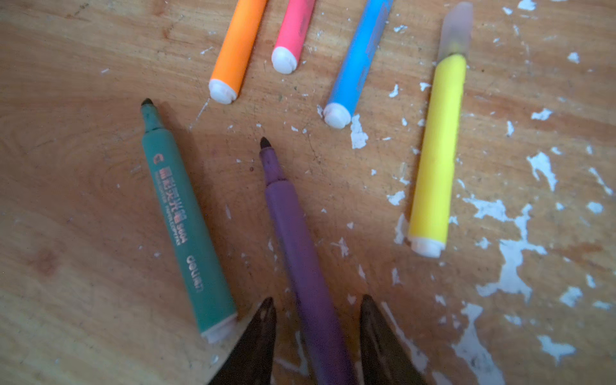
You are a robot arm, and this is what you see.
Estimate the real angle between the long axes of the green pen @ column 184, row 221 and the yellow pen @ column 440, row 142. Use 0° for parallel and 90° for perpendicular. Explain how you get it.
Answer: Ends: upper column 145, row 98; lower column 222, row 339
Axis, lower to upper (right, down, forward): x=-0.46, y=-0.85, z=0.26
Other ends: upper column 460, row 2; lower column 423, row 256
Other axis, lower to upper: x=0.29, y=-0.93, z=0.21
Result: 44°
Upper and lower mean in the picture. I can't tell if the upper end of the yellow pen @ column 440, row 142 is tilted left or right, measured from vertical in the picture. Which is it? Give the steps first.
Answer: Ends: upper column 460, row 2; lower column 423, row 256
Result: right
